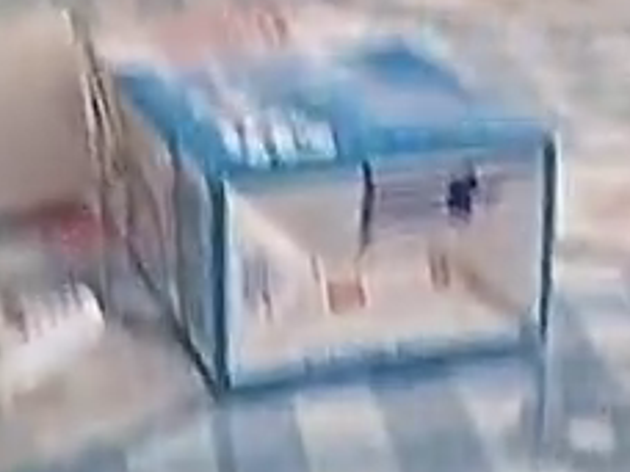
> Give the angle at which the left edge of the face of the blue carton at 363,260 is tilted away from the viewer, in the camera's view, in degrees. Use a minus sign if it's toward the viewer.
-22
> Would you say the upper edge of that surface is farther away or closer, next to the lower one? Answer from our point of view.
Closer
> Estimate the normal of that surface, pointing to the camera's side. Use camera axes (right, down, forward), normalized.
[0.33, 0.32, -0.89]
